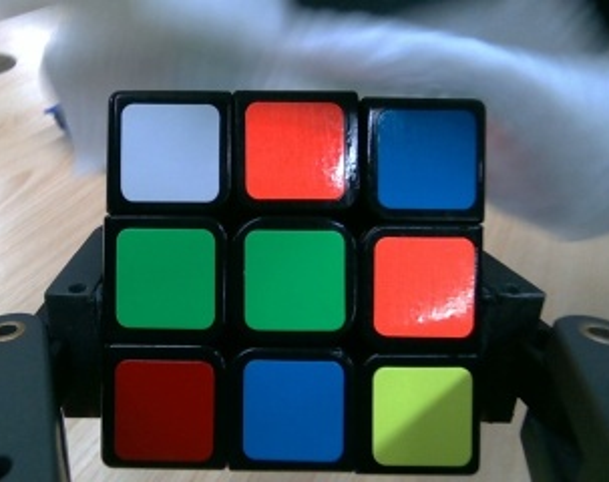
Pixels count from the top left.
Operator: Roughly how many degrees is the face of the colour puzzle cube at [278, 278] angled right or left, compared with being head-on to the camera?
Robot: right by 3°
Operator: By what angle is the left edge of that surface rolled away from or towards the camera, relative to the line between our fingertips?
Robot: away from the camera by 4°
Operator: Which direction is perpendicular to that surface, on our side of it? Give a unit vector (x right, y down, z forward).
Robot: (0.11, 0.02, -0.99)
